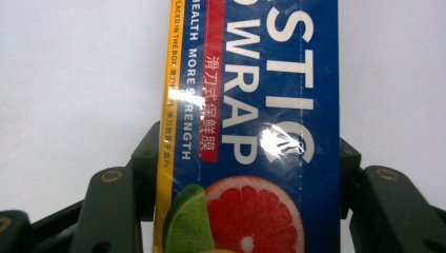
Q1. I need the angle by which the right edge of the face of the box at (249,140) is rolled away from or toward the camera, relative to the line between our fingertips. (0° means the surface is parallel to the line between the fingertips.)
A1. toward by 1 degree

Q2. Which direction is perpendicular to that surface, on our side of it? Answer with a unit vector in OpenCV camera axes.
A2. (-0.01, -0.12, -0.99)

